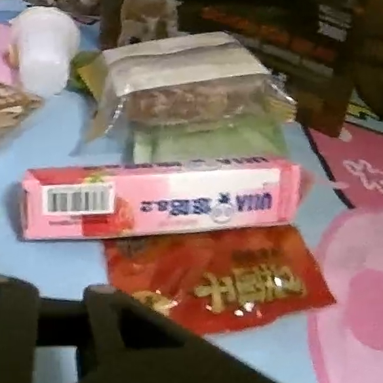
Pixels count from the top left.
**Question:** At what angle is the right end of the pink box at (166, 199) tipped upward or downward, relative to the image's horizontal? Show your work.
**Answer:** Ends: right (306, 188); left (21, 205)
Result: 4 degrees upward.

